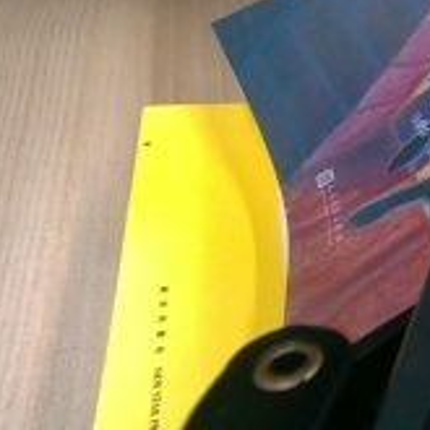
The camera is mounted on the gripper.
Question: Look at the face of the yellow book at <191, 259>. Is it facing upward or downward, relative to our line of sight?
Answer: Upward

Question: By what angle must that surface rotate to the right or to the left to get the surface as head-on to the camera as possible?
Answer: Turn it to the right by 9°

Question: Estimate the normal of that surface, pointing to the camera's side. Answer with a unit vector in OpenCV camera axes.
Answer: x=-0.10, y=-0.60, z=-0.79

